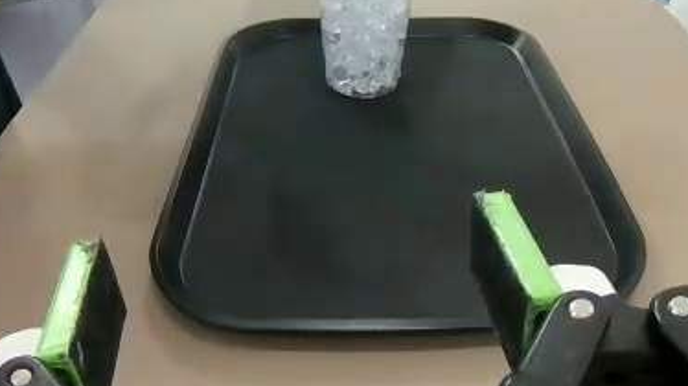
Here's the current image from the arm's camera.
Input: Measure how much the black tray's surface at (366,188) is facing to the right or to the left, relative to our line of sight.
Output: To the right by 2 deg
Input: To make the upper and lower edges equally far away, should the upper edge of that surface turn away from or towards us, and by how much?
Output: Turn it towards us by 51 deg
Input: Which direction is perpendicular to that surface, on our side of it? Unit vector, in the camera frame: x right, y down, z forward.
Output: [0.00, -0.77, -0.64]
